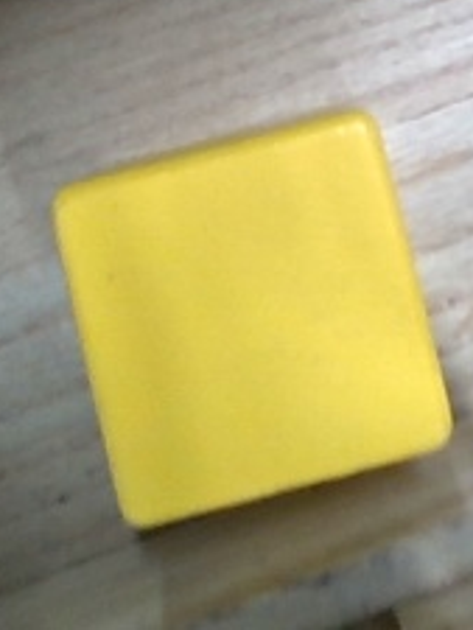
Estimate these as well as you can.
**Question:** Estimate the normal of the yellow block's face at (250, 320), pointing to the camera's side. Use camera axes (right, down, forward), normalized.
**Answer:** (-0.06, 0.20, -0.98)

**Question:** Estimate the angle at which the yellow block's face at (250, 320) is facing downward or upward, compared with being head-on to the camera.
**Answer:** down by 12 degrees

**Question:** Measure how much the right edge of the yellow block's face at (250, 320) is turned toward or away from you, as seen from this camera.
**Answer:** toward by 3 degrees

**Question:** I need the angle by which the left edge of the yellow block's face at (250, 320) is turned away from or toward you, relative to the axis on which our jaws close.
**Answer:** 0 degrees

